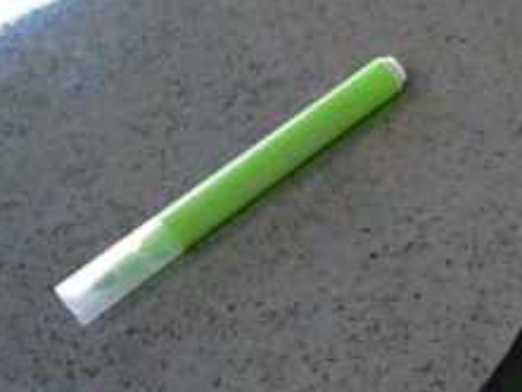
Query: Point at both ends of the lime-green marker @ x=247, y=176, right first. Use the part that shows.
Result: x=400, y=65 and x=67, y=307
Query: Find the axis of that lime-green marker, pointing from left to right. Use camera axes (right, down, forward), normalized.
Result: x=0.80, y=-0.60, z=0.04
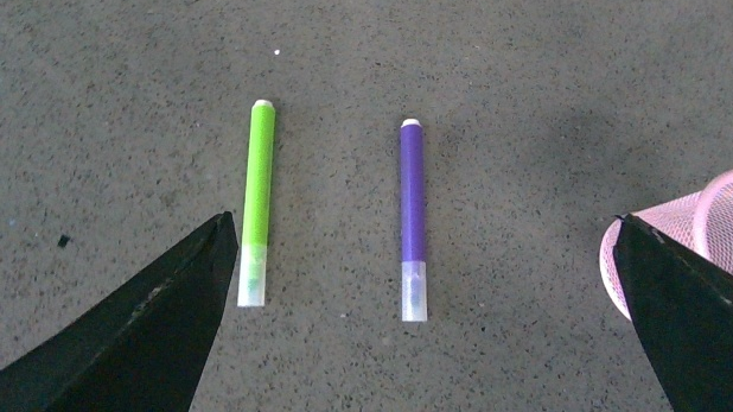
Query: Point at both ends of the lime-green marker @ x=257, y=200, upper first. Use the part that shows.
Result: x=263, y=100 and x=251, y=306
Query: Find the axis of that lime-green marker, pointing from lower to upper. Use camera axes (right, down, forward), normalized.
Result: x=-0.03, y=-0.97, z=0.24
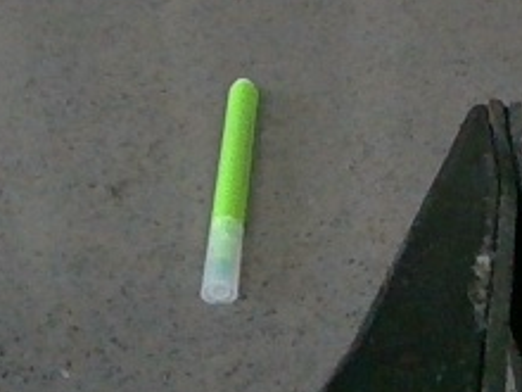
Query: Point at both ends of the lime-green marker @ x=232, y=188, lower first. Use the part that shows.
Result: x=217, y=303 and x=245, y=79
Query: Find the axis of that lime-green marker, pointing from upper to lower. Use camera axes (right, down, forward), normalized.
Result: x=-0.05, y=0.74, z=-0.67
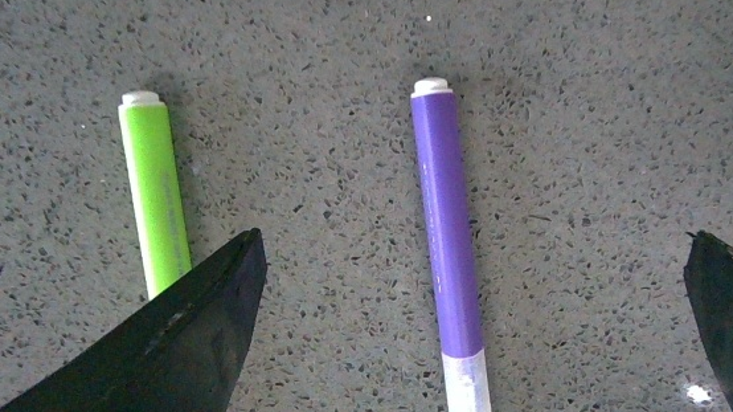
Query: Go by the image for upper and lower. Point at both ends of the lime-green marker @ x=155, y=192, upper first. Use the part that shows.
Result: x=142, y=91 and x=169, y=294
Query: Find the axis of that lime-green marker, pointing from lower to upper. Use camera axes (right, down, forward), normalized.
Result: x=-0.14, y=-0.98, z=-0.10
